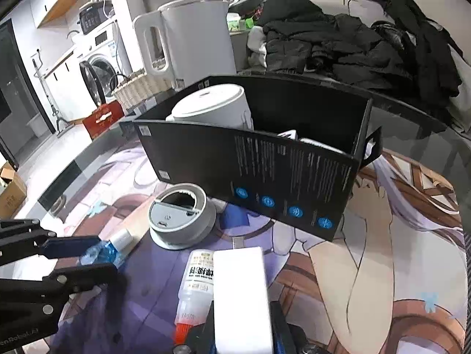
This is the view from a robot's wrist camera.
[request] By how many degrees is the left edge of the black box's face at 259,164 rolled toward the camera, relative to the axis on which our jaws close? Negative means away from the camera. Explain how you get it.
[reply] Normal (right, down, forward): (-0.50, 0.60, -0.62)
Line between the fingertips: (1.00, 0.00, -0.04)
Result: -29
